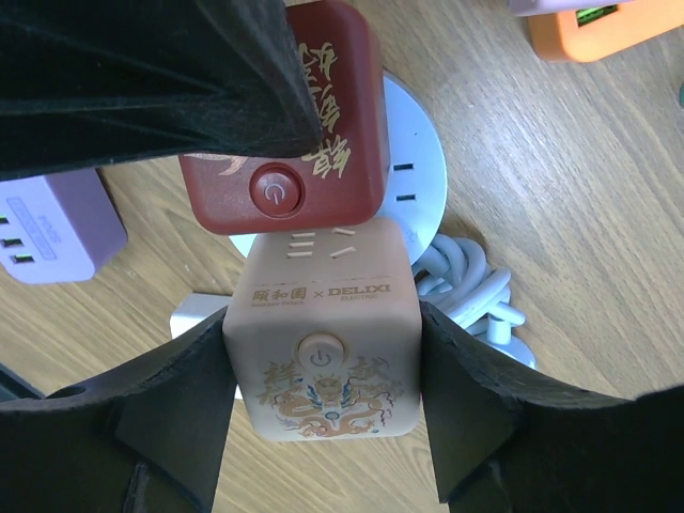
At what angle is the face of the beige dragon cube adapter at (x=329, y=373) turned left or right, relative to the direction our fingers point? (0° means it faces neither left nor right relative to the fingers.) Left by 2°.
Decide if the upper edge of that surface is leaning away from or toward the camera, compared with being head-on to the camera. Toward.
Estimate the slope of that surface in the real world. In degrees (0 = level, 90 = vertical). 5°.
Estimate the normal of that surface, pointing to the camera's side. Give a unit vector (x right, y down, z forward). [-0.03, 0.50, -0.87]
